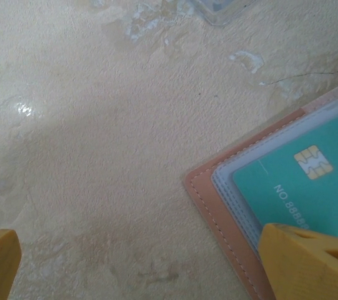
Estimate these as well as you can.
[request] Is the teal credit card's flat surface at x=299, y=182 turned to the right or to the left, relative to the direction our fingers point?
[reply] Left.
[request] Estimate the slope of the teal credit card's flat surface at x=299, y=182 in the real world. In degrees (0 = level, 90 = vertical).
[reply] 7 deg.
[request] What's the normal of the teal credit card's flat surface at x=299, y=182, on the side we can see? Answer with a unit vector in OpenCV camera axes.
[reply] x=-0.23, y=-0.15, z=-0.96
